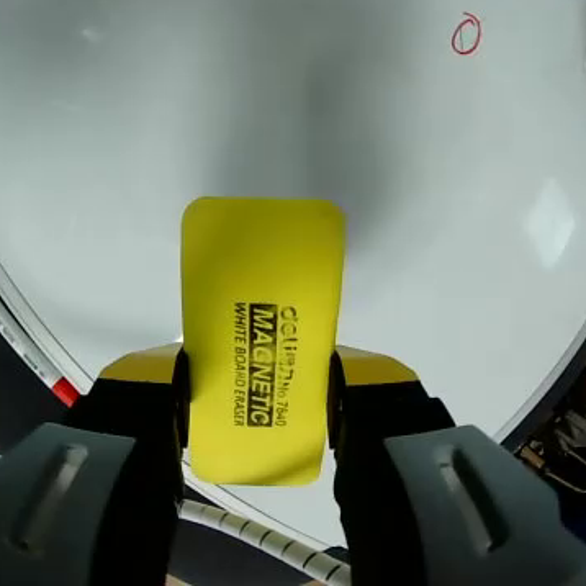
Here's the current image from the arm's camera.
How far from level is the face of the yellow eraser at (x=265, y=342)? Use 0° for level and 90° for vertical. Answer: 2 deg
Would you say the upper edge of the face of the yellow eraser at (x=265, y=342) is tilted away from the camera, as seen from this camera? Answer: no
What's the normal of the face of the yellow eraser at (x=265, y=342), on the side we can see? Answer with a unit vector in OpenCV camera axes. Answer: [0.07, 0.22, -0.97]
